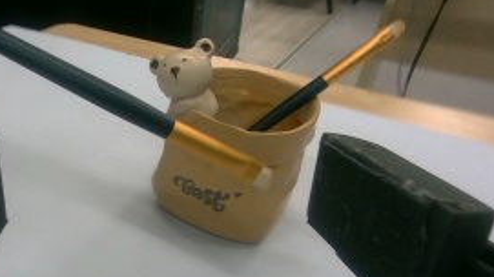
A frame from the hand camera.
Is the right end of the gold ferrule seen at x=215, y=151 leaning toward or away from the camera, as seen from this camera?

Away.

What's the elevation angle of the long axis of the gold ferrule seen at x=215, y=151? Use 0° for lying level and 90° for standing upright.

31°.

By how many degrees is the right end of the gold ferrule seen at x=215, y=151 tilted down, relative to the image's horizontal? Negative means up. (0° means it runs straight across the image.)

27

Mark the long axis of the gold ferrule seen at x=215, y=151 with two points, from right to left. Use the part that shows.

x=260, y=174 and x=172, y=130

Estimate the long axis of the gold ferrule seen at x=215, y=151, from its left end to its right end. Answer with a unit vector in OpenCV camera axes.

x=0.74, y=0.41, z=0.54

